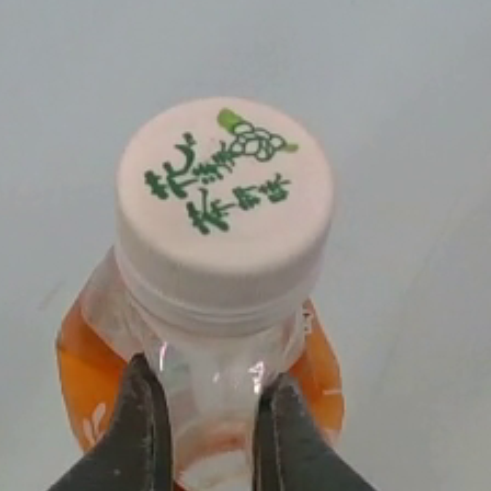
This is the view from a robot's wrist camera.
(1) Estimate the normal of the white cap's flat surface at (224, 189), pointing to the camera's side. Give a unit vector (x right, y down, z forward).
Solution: (-0.03, -0.50, -0.86)
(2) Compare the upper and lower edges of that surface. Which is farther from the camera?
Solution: Upper
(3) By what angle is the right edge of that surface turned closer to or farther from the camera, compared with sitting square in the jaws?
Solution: 2 degrees closer
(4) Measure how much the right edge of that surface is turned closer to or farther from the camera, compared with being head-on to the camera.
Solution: 4 degrees closer
